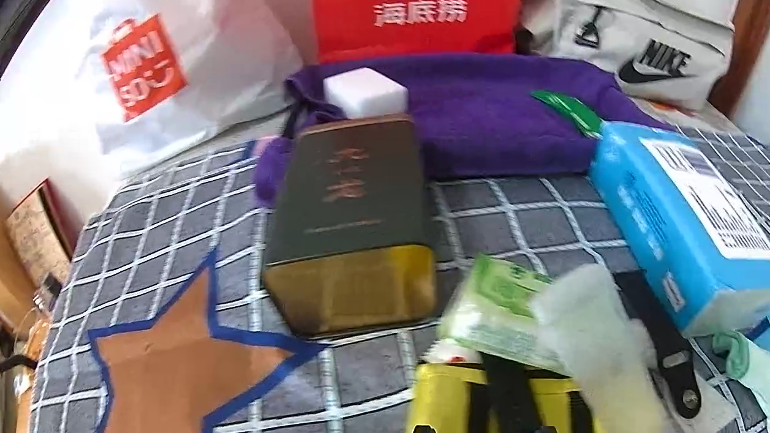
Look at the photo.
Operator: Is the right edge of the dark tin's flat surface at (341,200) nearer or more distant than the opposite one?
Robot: nearer
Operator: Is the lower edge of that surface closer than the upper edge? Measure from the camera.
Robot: yes
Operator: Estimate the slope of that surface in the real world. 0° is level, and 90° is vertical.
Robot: 1 deg
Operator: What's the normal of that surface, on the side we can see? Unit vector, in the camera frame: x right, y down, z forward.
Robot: (-0.12, -0.74, -0.66)
